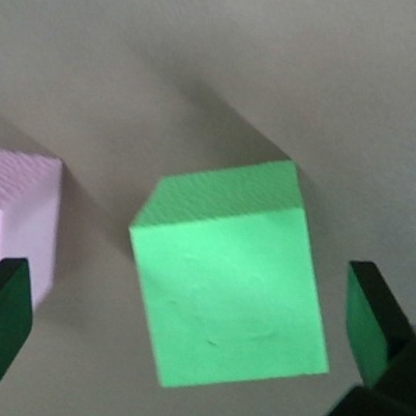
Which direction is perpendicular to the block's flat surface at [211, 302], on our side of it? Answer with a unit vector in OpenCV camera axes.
[-0.55, 0.43, -0.72]
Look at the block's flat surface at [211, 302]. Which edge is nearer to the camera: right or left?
right
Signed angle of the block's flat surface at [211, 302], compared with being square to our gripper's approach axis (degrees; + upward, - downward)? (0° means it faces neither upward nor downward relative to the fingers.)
-12
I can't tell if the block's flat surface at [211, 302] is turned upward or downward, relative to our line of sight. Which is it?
down
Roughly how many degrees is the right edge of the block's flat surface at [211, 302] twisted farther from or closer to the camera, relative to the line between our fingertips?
32 degrees closer
